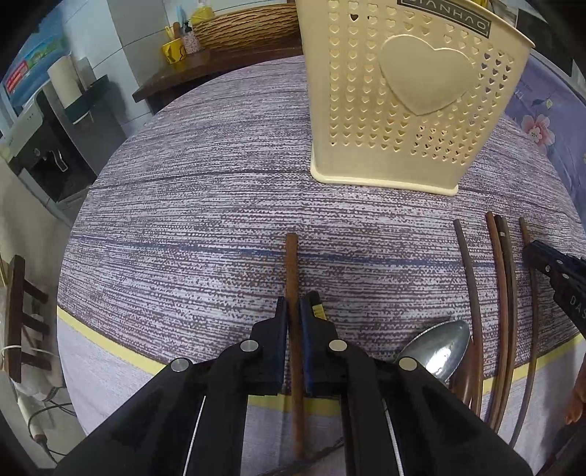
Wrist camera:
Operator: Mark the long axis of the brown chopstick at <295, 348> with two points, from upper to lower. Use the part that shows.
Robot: <289, 233> and <301, 460>
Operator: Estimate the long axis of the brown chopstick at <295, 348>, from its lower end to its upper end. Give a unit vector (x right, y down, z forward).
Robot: (-0.05, -0.88, 0.47)
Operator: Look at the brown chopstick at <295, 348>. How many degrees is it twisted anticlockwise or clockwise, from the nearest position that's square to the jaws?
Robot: Anticlockwise by 4°
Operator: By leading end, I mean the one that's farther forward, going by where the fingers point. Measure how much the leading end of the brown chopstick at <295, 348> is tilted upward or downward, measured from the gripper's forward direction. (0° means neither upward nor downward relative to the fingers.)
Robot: Upward by 48°
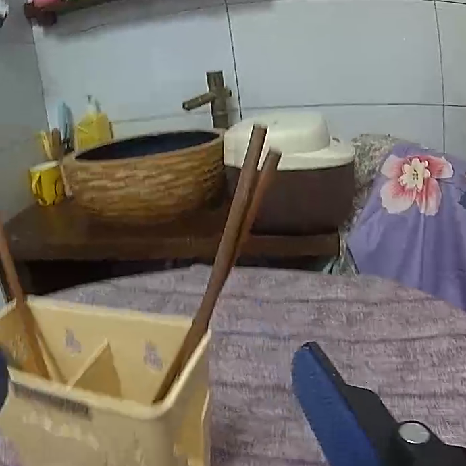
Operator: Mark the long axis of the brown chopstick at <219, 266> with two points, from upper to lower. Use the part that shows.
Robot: <266, 126> and <166, 405>
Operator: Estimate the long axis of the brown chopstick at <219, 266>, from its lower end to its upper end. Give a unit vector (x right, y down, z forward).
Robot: (0.33, -0.93, -0.14)
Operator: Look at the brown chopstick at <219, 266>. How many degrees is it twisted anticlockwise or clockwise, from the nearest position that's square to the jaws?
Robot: Clockwise by 17°
